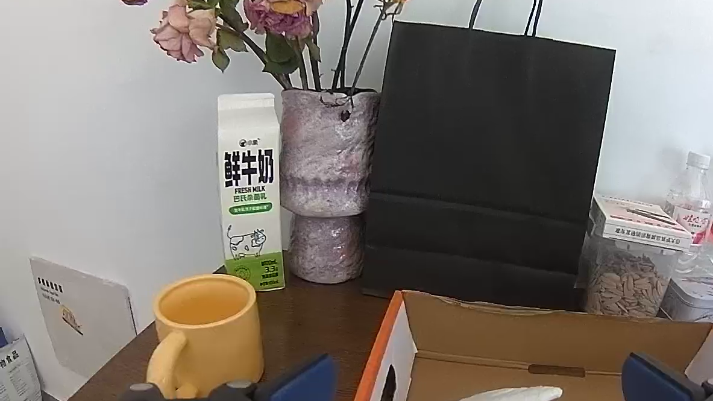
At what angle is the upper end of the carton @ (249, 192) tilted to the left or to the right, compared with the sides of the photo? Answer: 2° to the left
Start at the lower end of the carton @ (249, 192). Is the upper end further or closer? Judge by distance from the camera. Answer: closer
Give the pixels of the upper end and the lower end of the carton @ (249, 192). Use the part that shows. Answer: (249, 93) and (257, 291)
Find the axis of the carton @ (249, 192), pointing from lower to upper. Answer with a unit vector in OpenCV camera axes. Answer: [0.01, -0.97, -0.24]
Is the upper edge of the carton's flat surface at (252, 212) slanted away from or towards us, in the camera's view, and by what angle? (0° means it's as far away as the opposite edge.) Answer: 16° towards us
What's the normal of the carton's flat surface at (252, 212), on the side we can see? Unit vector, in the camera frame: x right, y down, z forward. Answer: [0.33, 0.25, -0.91]
